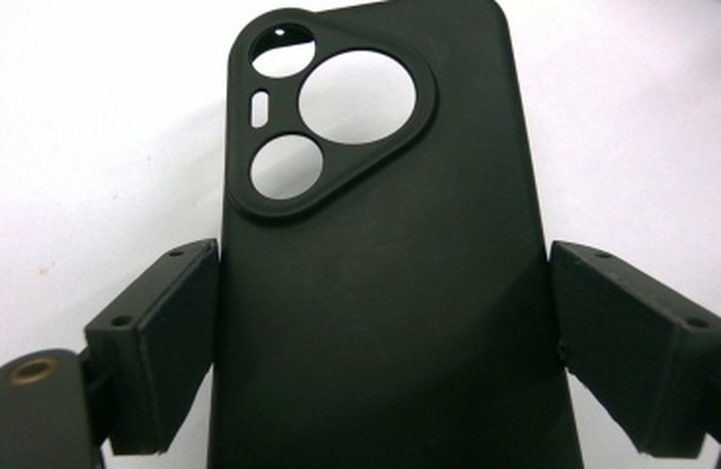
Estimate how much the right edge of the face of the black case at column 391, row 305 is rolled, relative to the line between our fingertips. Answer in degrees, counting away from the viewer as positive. -1
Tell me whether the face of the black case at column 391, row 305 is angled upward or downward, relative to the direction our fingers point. up
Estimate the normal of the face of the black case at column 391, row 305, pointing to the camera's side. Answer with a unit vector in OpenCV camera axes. [0.00, -0.18, -0.98]
